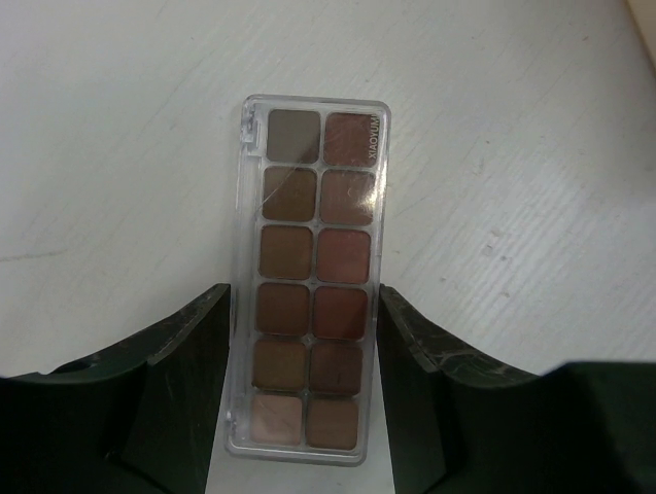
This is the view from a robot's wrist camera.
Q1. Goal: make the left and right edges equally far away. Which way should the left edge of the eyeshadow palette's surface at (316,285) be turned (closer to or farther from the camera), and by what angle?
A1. turn it closer to the camera by 1°

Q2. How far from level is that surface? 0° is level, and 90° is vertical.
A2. 3°

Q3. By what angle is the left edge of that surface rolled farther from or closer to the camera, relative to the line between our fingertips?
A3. 0°

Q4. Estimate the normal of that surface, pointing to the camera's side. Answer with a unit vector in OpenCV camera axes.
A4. [0.01, 0.00, -1.00]

